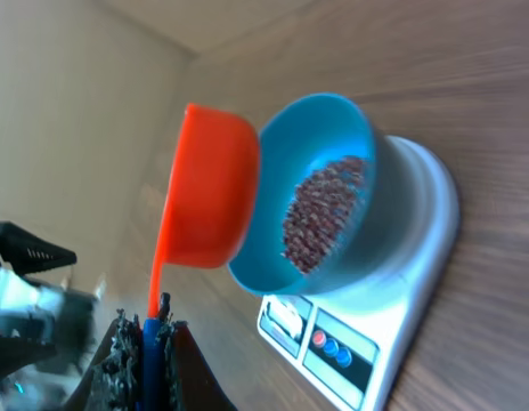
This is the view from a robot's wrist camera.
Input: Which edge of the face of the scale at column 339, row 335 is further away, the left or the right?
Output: Left
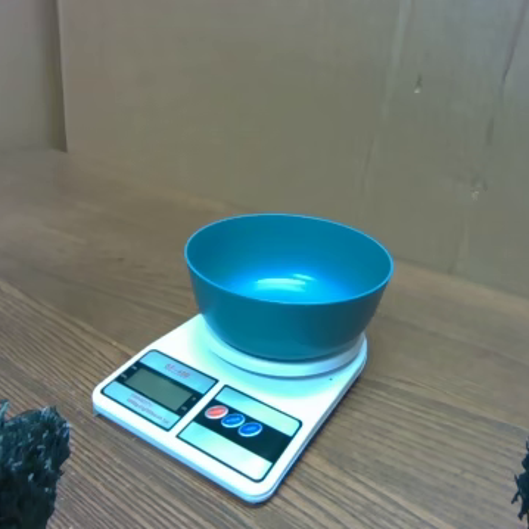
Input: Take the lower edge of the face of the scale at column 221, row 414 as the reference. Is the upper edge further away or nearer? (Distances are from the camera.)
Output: Further away
